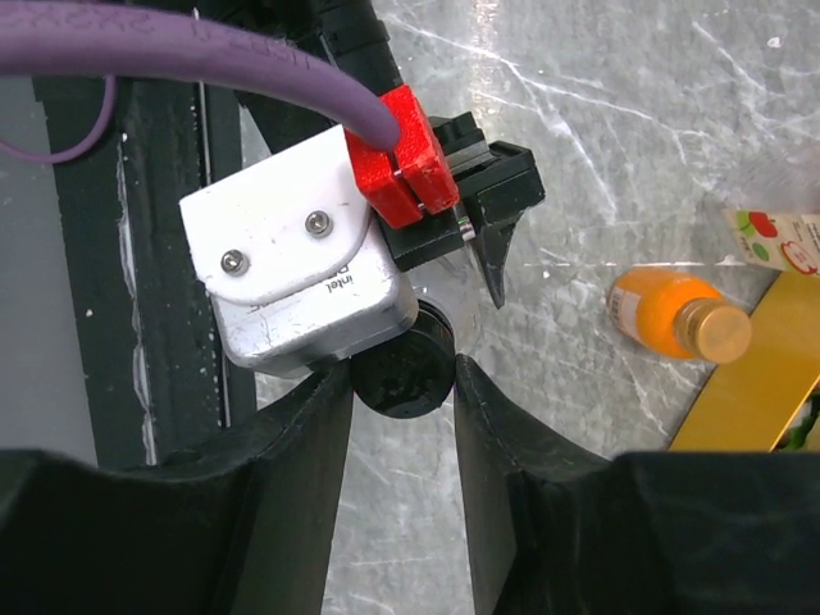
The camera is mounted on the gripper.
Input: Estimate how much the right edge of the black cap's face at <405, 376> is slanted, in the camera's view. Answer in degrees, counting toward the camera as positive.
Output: 3
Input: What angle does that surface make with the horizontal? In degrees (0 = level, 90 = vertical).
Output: 10°
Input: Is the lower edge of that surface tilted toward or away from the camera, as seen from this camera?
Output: away from the camera
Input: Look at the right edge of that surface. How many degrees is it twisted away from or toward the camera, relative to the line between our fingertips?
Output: 1° toward the camera
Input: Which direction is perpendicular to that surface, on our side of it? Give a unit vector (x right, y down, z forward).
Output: (-0.04, 0.35, -0.93)
